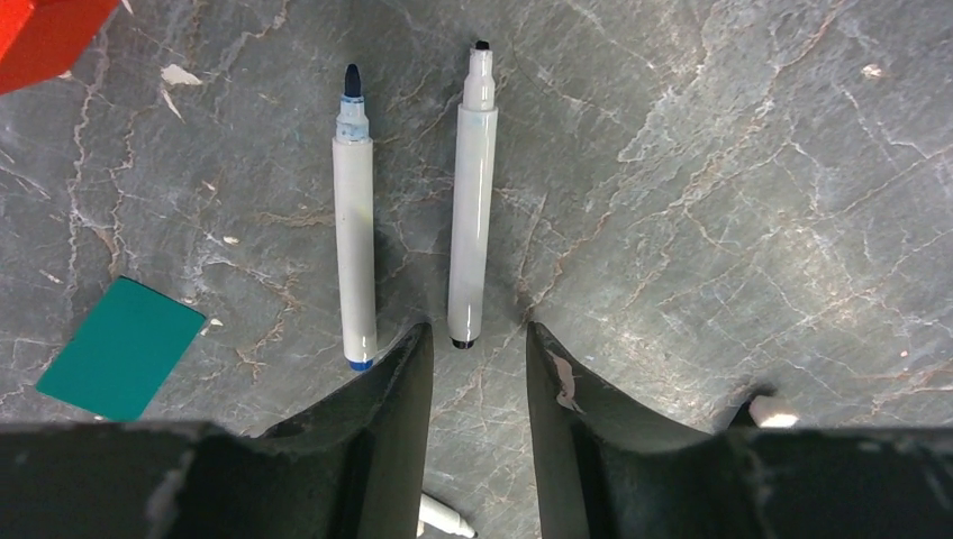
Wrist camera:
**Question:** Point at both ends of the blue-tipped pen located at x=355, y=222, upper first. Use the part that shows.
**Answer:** x=350, y=64 and x=360, y=370

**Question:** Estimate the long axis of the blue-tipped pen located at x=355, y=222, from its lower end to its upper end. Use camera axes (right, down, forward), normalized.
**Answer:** (0.11, -0.82, -0.56)

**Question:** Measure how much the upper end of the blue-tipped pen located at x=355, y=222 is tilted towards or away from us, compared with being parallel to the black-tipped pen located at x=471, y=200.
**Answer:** 0°

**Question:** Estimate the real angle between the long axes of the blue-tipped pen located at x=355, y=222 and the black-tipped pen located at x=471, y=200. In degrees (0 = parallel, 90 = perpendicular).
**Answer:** 3°

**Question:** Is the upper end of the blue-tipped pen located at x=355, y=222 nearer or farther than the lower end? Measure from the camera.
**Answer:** nearer

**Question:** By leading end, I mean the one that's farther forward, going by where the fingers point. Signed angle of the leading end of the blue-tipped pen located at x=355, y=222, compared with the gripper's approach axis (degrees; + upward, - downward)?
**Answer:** 74

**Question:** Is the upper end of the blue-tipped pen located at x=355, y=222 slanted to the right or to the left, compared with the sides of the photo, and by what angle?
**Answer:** to the left by 2°

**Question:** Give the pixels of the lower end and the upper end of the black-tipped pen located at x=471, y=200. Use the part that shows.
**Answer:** x=463, y=348 and x=481, y=40

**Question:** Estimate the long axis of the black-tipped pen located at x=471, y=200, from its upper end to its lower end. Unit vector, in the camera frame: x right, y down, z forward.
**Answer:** (-0.06, 0.82, 0.57)

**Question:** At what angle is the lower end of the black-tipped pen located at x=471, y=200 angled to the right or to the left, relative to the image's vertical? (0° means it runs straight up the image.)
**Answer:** to the left by 3°

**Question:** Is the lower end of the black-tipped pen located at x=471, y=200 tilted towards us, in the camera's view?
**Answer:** no

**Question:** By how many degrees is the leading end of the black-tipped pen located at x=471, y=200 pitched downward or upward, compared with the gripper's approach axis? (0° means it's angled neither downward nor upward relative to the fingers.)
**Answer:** upward by 74°

